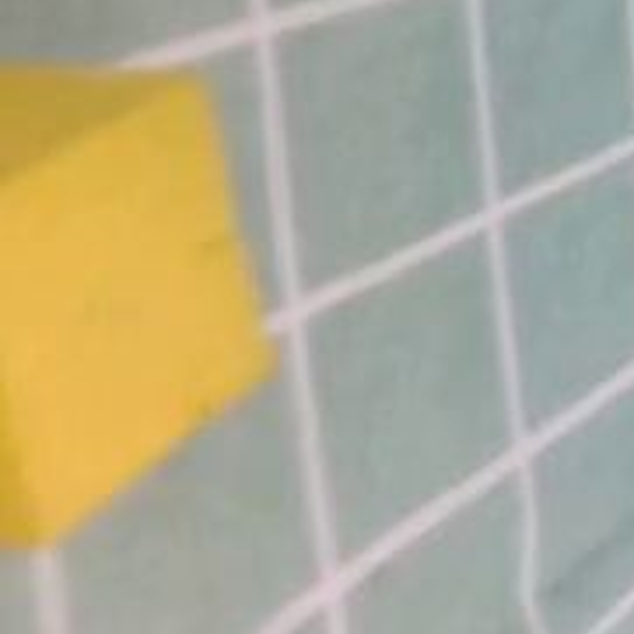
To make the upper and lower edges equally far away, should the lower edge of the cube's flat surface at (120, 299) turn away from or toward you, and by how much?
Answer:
Turn it 6 degrees toward me.
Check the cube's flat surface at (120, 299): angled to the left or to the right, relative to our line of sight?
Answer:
Right.
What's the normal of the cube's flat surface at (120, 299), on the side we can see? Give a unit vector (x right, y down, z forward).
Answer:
(0.78, 0.07, -0.62)
